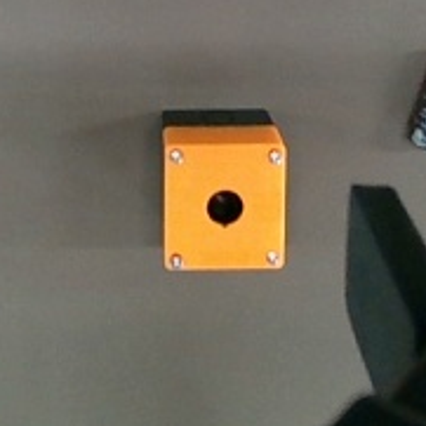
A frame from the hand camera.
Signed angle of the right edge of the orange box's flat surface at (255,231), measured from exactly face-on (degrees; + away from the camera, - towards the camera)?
6
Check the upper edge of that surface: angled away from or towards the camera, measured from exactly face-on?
towards
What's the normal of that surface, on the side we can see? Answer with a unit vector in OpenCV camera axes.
[0.05, 0.41, -0.91]
